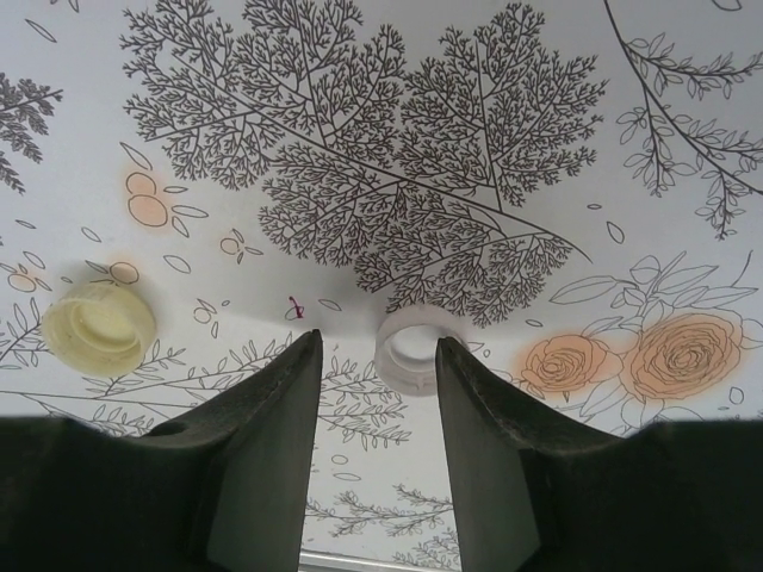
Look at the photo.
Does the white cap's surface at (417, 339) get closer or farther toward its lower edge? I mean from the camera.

Farther.

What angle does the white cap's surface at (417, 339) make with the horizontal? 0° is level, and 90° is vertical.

2°.

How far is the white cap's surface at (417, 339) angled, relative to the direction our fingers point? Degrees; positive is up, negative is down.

20

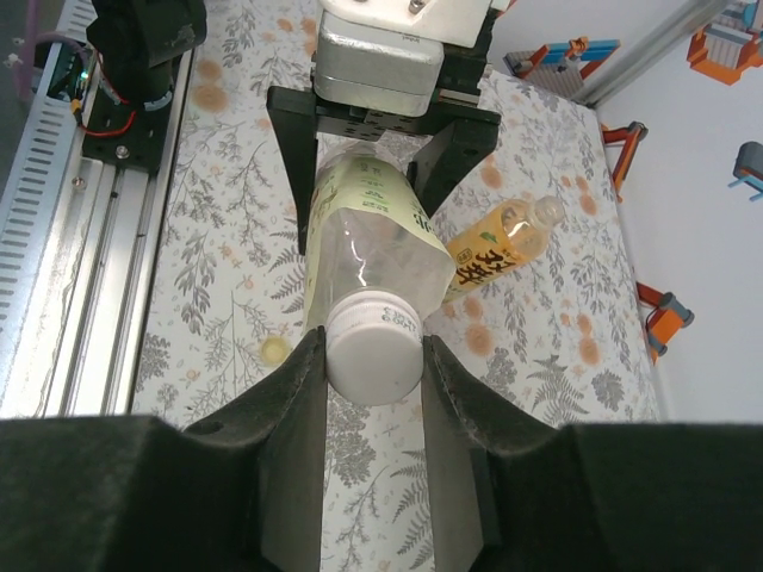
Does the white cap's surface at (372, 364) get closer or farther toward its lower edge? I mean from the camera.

Farther.

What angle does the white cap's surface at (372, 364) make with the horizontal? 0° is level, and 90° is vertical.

48°.

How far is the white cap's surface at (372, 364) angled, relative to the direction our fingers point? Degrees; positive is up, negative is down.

25

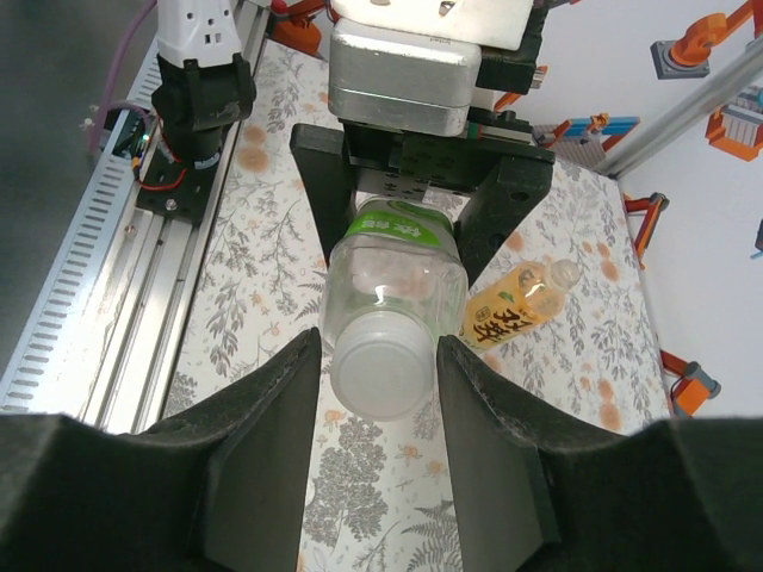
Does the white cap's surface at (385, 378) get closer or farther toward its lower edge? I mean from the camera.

Farther.

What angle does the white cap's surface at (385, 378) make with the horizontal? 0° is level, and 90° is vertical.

51°.

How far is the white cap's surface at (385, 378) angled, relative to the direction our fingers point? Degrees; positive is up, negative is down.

31

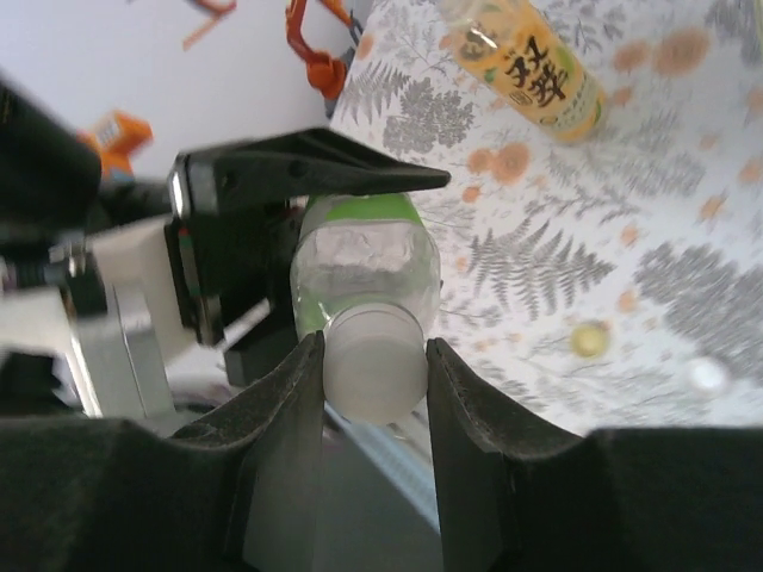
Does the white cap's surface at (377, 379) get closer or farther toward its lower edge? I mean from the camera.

Farther.

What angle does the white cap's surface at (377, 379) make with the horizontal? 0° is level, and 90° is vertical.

55°.

